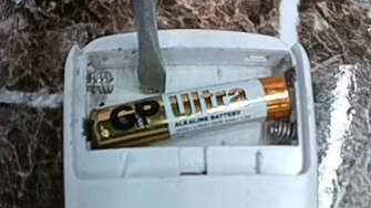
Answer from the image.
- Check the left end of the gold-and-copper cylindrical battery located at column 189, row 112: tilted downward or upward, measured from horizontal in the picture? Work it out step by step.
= Ends: left column 87, row 137; right column 292, row 94
Result: downward
